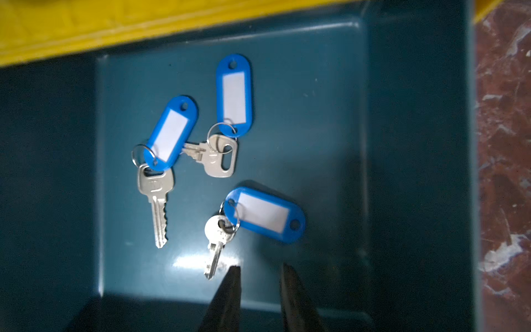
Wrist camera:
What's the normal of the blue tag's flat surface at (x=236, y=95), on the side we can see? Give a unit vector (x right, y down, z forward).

x=-0.12, y=-0.02, z=-0.99

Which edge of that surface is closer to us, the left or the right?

right

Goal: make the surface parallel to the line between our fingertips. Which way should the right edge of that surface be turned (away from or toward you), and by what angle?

turn it away from me by 9 deg

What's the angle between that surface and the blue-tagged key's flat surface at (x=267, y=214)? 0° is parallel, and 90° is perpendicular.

1 deg

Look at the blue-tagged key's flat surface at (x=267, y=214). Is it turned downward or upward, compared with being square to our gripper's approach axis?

up

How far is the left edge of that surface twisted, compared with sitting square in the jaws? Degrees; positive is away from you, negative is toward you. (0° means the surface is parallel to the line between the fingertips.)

8

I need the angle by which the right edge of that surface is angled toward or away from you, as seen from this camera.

toward by 6 deg

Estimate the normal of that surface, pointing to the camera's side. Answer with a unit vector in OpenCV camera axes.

x=-0.11, y=-0.03, z=-0.99

